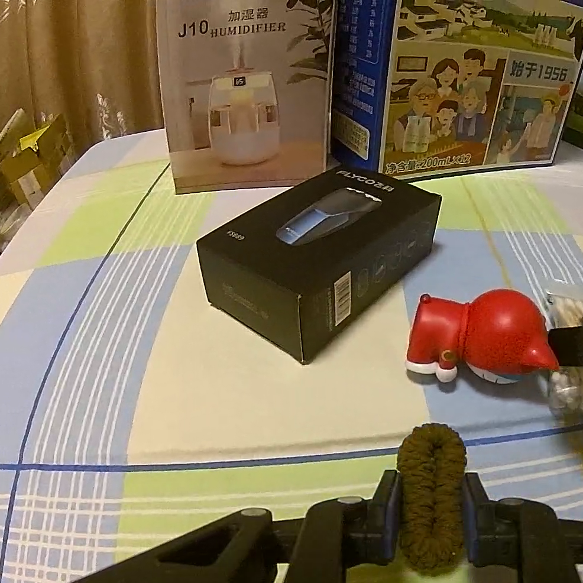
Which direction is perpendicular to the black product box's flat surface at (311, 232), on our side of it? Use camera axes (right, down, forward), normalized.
(-0.07, -0.75, -0.66)

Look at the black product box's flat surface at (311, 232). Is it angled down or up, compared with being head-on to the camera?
up

